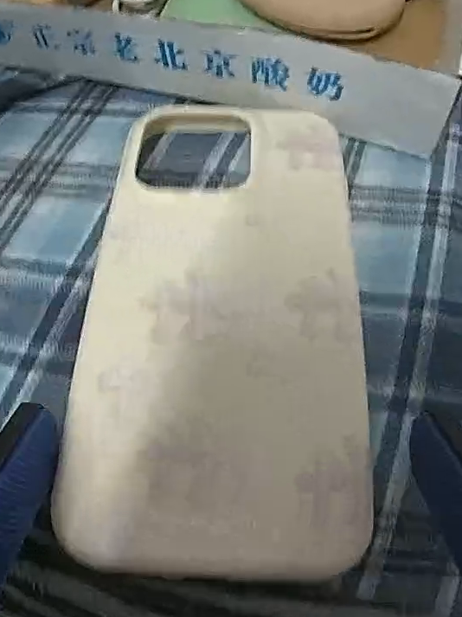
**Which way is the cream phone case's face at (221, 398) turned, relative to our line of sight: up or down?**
Up.

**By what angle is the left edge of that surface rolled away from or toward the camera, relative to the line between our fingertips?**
Away from the camera by 3 deg.

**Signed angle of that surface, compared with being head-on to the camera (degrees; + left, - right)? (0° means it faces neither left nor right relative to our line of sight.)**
4

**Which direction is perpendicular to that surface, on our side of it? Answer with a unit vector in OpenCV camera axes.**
x=-0.04, y=-0.57, z=-0.82

